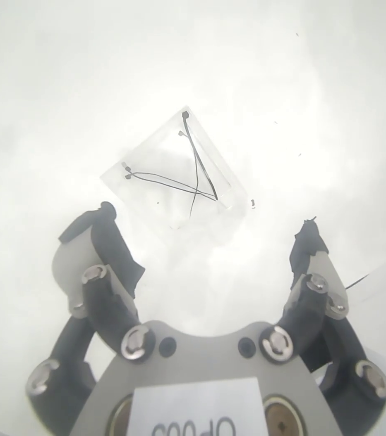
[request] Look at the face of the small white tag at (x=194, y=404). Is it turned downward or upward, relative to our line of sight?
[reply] Upward.
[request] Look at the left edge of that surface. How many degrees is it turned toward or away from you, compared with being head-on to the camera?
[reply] 3 degrees away from me.
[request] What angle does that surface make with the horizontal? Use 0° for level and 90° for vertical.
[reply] 75 degrees.
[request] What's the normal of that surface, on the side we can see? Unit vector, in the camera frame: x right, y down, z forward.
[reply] x=-0.04, y=-0.85, z=-0.53
